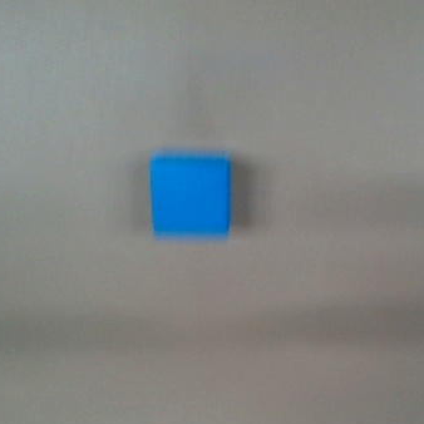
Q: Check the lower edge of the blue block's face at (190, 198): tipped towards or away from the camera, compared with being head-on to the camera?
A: Away.
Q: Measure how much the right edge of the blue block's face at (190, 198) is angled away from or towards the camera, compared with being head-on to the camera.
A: Towards by 4°.
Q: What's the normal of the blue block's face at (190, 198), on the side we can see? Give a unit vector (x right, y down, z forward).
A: x=-0.04, y=0.17, z=-0.98
